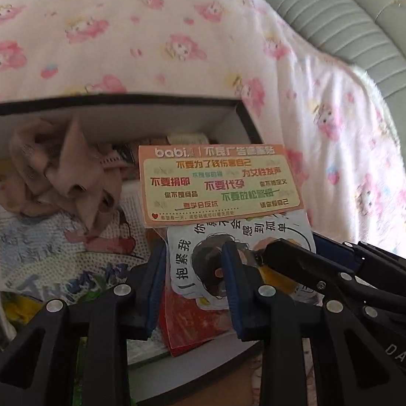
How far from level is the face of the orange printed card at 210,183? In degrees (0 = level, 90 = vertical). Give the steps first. Normal (right, down, forward): [0.23, -0.32, -0.92]
Up: [0.44, -0.34, -0.83]
Result: 13°.
